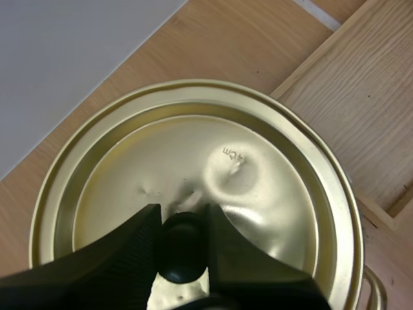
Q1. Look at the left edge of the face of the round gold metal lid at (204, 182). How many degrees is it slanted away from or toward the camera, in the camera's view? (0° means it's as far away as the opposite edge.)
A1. 4 degrees away.

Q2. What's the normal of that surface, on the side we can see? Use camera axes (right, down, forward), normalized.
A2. [-0.06, -0.02, -1.00]

